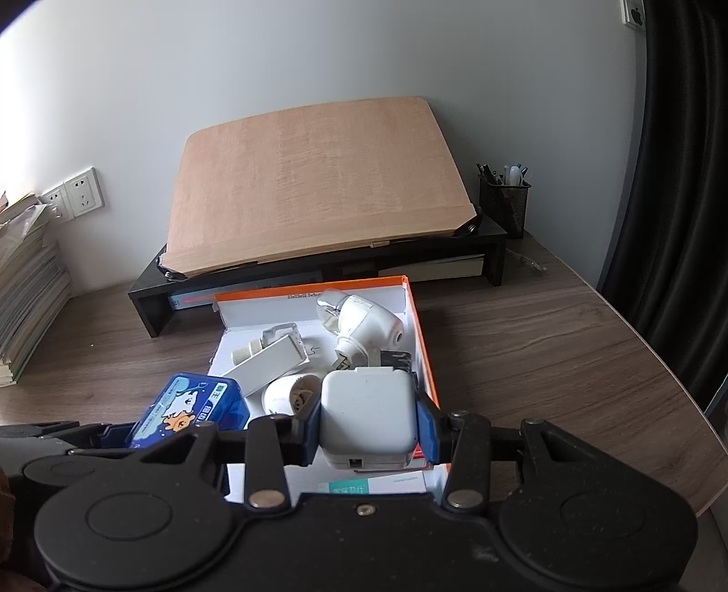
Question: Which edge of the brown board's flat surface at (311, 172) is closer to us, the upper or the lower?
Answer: lower

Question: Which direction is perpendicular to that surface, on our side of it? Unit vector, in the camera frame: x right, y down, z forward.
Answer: x=0.00, y=-0.36, z=-0.93

